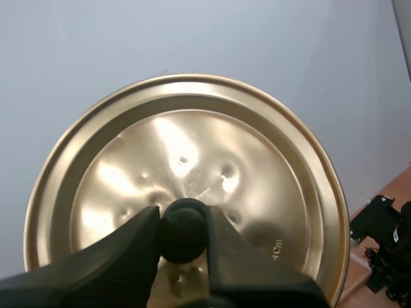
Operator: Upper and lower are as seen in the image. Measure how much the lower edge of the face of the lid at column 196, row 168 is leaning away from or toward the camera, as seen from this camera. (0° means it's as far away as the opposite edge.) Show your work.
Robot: Normal (right, down, forward): x=-0.04, y=-0.13, z=-0.99
Result: 4 deg toward
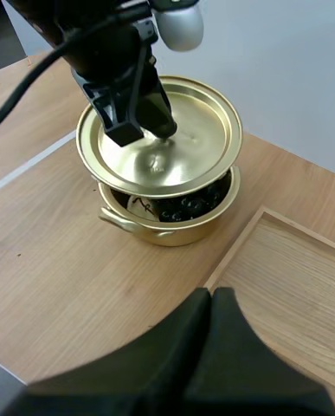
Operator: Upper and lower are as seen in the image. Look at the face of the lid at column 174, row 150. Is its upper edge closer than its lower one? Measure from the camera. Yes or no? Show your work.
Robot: Normal (right, down, forward): x=-0.07, y=-0.51, z=-0.86
Result: no
